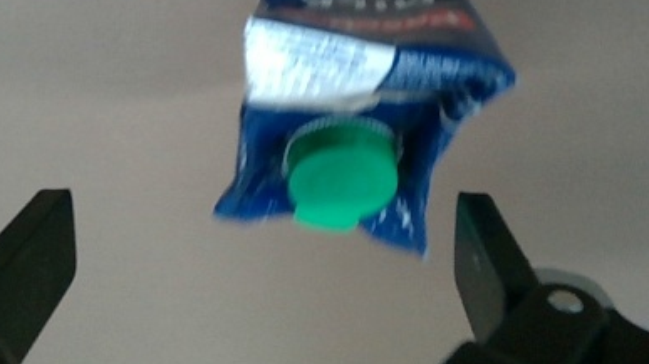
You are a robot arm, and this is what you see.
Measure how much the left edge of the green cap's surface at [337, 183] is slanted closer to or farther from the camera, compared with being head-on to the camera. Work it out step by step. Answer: Normal (right, down, forward): (-0.01, 0.69, -0.72)
Result: 0 degrees
